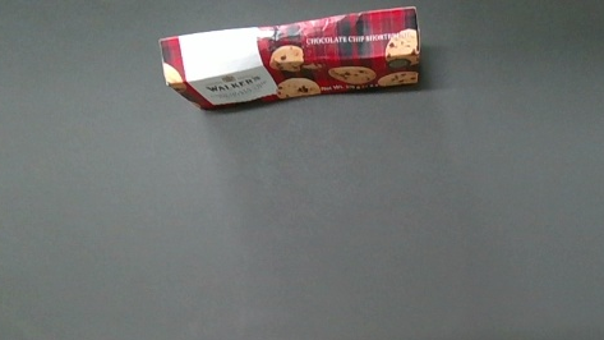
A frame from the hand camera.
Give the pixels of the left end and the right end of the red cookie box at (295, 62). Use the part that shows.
(165, 78) and (420, 46)
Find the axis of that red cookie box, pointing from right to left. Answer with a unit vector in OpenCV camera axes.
x=-0.98, y=0.13, z=0.14
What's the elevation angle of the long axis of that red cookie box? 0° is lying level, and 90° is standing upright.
1°
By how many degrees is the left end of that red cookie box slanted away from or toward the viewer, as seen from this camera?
7° away from the viewer
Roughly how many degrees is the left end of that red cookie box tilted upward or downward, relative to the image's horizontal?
7° downward
